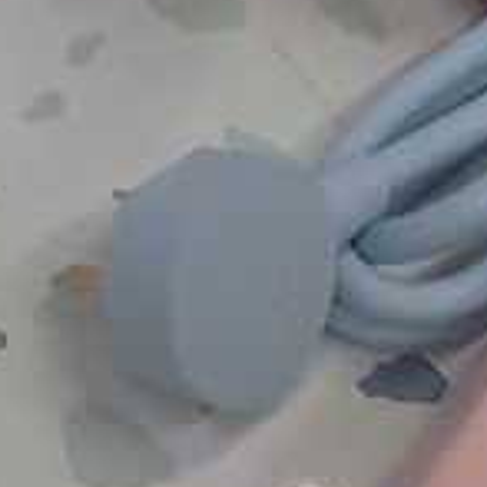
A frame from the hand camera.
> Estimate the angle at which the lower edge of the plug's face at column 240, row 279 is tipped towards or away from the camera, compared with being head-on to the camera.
away from the camera by 5 degrees
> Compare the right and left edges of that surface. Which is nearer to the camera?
the left edge
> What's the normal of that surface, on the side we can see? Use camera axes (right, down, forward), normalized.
(0.62, 0.05, -0.78)
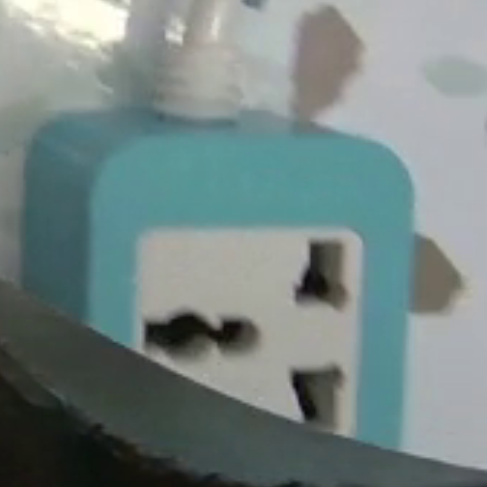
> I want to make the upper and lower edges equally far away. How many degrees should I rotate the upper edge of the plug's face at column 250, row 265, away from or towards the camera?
turn it away from the camera by 13 degrees
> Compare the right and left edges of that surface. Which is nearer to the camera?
the left edge
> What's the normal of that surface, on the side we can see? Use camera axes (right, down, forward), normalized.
(0.44, 0.19, -0.88)
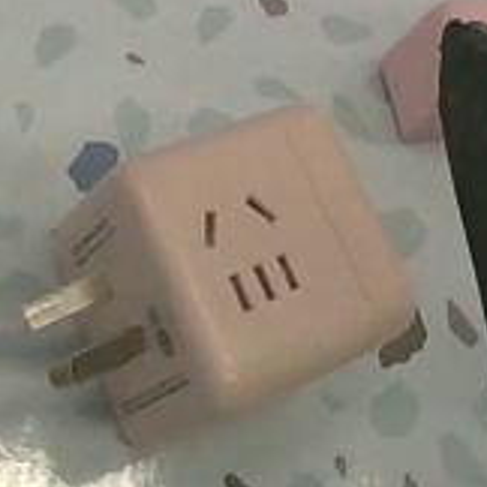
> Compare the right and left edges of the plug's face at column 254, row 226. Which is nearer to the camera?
the left edge
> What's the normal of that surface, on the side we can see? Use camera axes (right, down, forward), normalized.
(0.41, -0.28, -0.87)
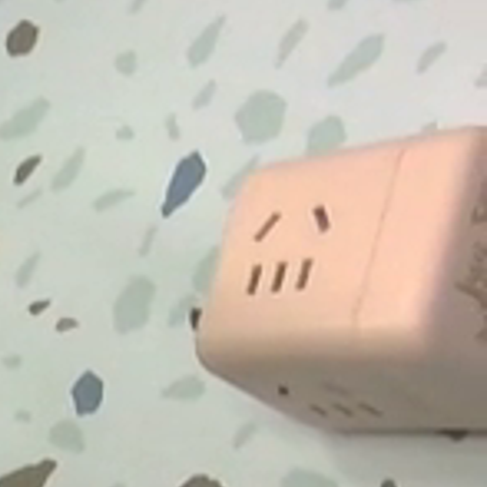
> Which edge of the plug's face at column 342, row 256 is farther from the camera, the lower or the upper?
the upper edge
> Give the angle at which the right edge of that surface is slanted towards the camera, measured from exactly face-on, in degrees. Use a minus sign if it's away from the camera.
35
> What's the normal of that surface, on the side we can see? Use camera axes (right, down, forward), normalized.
(-0.57, -0.41, -0.72)
